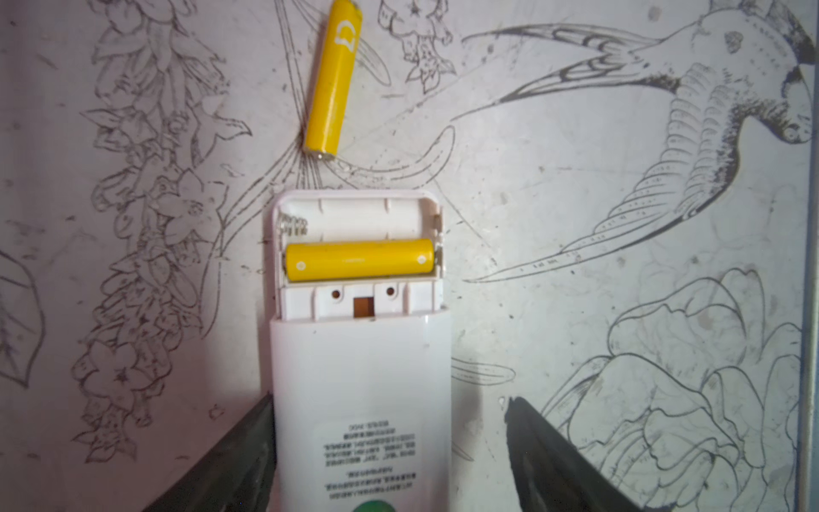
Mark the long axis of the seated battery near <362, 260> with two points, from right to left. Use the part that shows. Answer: <435, 255> and <284, 265>
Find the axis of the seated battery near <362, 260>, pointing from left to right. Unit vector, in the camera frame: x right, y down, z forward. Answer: (0.98, -0.06, 0.20)
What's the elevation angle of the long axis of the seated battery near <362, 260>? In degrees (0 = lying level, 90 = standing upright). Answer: 1°
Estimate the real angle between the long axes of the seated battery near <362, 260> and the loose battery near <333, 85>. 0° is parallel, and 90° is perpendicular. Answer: 74°
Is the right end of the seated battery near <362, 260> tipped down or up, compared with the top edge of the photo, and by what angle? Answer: 4° up
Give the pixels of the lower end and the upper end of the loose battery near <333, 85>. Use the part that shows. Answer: <319, 156> and <350, 0>
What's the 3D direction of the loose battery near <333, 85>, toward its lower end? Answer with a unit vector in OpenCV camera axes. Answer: (-0.23, 0.97, 0.05)
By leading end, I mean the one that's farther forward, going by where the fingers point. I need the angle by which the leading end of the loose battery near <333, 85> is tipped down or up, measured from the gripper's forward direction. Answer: 66° up
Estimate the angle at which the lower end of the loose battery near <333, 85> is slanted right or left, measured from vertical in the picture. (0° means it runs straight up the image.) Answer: 11° left
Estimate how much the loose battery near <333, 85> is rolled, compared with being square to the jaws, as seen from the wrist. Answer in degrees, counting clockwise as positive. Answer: 14
